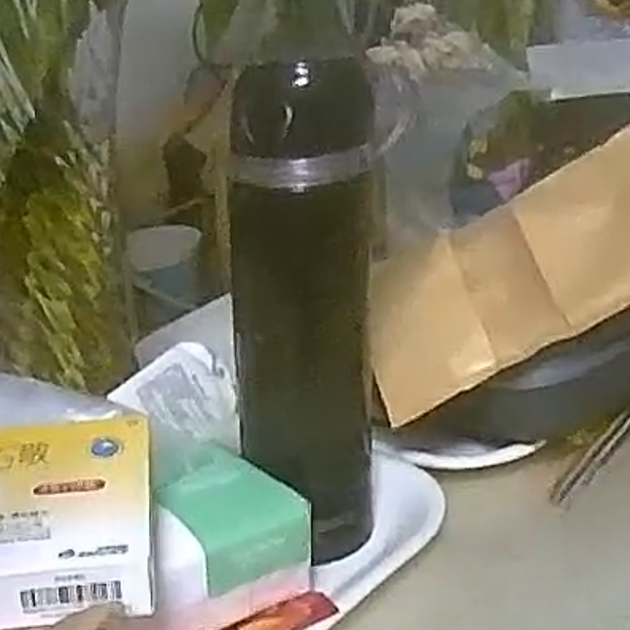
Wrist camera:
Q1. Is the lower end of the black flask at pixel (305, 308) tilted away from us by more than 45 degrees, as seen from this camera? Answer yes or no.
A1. no

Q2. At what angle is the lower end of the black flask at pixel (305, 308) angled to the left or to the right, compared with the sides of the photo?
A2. right by 3 degrees

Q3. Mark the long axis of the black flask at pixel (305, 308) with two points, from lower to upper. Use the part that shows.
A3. (325, 561) and (301, 56)

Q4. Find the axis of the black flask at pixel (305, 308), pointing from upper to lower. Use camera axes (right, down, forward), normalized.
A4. x=0.07, y=0.93, z=0.35

